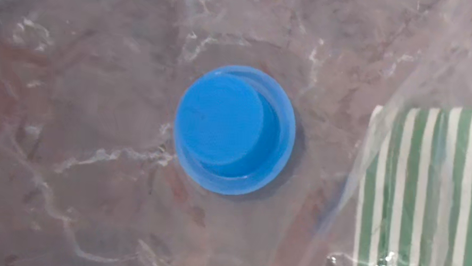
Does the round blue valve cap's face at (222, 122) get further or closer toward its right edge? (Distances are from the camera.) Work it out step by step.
Normal (right, down, forward): (-0.48, -0.32, -0.82)
Result: closer
